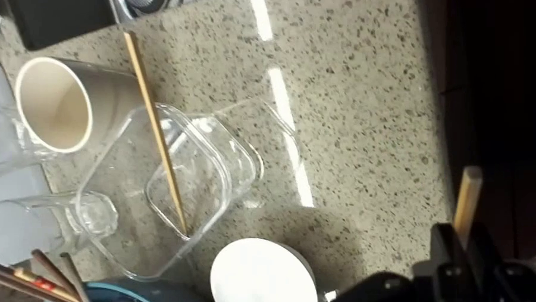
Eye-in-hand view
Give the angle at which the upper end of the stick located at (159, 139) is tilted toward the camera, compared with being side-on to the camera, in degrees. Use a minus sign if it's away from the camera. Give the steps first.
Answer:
Ends: upper (128, 31); lower (187, 234)
Axis, lower to upper (right, down, forward): (-0.01, -0.70, -0.71)
Result: 45
